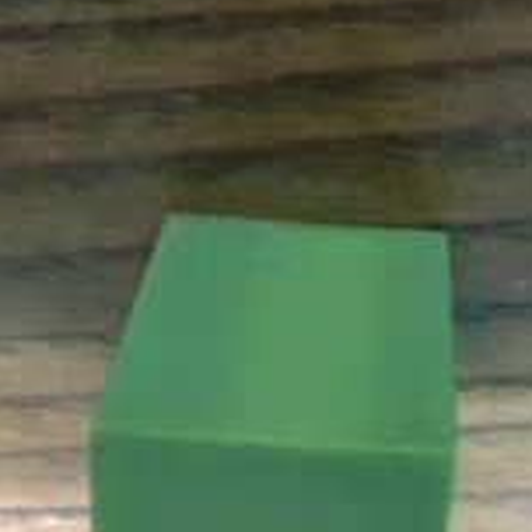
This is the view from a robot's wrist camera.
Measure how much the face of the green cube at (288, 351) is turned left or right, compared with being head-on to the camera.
right by 2 degrees
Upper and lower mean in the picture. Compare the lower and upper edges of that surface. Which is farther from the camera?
upper
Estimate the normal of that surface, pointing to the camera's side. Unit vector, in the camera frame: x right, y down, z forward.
[0.01, -0.79, -0.61]
